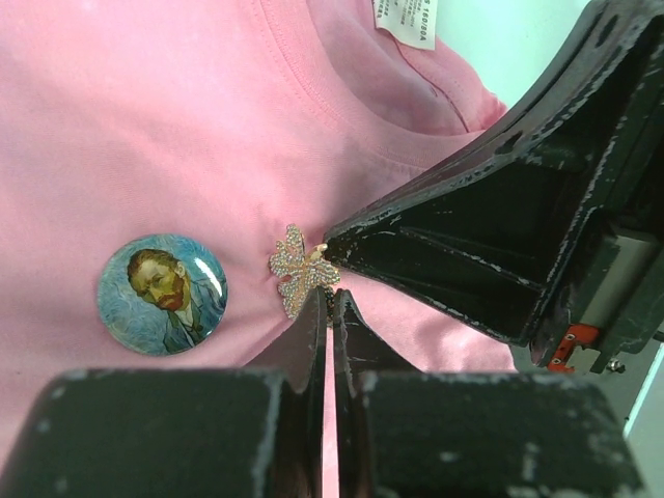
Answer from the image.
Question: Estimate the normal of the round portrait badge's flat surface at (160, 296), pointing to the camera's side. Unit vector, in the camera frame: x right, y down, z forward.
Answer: x=0.39, y=-0.02, z=-0.92

